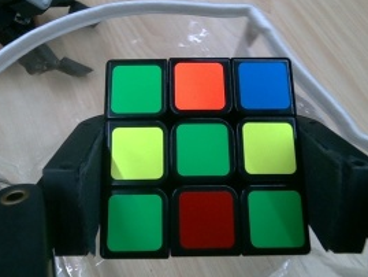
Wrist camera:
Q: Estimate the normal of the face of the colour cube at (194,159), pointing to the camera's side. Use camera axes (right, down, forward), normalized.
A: (0.03, -0.20, -0.98)
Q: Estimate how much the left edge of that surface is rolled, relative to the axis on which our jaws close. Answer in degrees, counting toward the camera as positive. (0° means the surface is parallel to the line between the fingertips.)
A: -1
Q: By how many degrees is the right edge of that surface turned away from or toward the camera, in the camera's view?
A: away by 4 degrees
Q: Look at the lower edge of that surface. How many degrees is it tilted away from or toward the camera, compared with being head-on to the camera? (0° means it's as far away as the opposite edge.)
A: toward by 7 degrees
